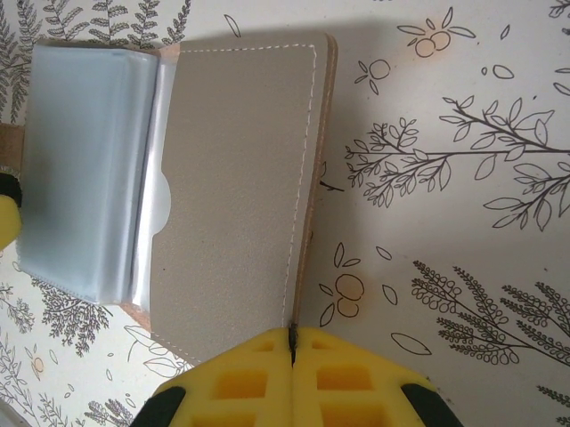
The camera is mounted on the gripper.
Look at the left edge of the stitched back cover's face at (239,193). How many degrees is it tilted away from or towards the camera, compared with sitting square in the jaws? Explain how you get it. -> Normal (right, down, forward): (-0.51, 0.05, -0.86)
Line between the fingertips: (1.00, -0.02, -0.01)
Result: Away by 30°.
